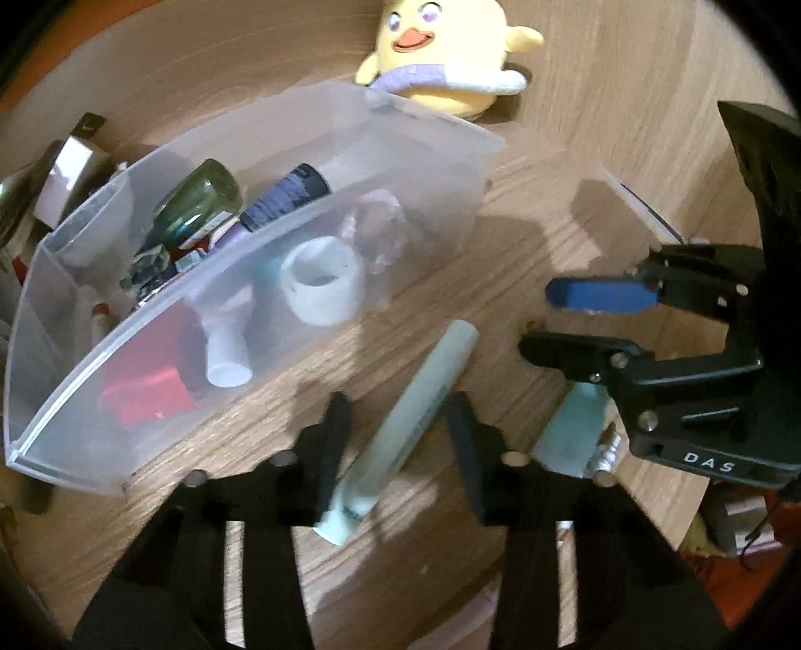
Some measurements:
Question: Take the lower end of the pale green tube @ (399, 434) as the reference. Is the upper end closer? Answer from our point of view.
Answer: no

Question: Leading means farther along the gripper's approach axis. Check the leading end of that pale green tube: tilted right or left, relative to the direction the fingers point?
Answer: right

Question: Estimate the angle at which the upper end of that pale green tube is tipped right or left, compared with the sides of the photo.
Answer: 33° right

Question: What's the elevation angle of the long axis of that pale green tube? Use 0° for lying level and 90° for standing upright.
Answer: 2°

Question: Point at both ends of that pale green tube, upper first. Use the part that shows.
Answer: (468, 322) and (325, 540)

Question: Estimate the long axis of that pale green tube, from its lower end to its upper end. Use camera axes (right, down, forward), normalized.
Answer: (0.52, -0.70, 0.48)

